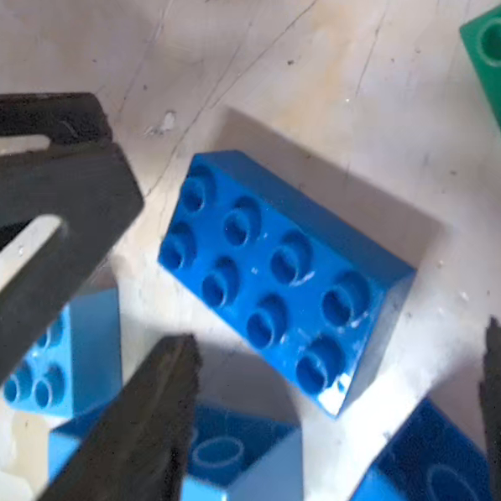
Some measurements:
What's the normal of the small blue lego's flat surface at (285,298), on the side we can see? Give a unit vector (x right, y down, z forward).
(-0.58, 0.14, -0.80)
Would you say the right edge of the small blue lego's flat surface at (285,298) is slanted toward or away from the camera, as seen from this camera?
toward
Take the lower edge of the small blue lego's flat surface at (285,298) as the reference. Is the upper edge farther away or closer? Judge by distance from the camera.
closer
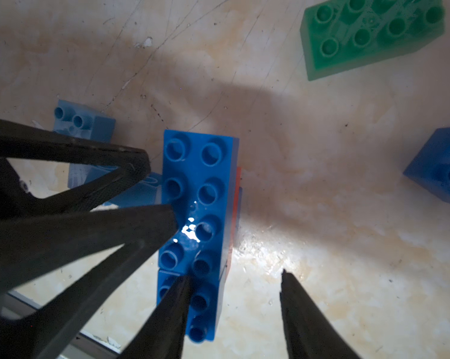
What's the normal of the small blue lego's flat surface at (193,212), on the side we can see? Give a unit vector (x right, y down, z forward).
(-0.16, 0.09, -0.98)
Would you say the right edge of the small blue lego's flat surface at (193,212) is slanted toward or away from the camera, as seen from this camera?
toward
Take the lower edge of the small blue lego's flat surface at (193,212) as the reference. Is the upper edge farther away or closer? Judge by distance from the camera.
closer
